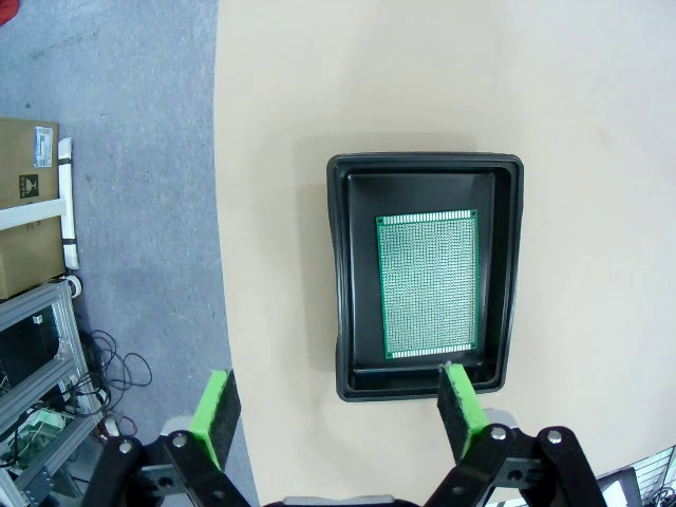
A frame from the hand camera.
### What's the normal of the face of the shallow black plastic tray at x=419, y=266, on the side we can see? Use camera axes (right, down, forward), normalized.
[-0.02, 0.23, -0.97]

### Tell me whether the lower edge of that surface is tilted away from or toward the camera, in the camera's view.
away from the camera

